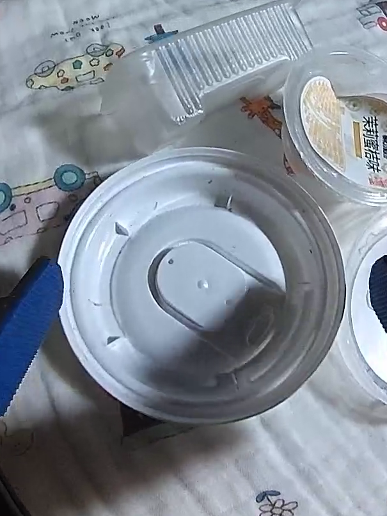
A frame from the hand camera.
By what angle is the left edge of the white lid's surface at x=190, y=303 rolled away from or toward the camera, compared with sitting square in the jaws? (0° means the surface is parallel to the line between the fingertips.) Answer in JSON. {"direction": "toward", "degrees": 6}
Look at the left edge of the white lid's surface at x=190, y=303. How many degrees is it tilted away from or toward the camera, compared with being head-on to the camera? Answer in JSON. {"direction": "toward", "degrees": 4}
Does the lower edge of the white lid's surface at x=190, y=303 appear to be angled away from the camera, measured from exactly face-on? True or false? False.
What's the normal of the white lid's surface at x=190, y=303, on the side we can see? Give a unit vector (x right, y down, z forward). (0.07, -0.27, -0.96)
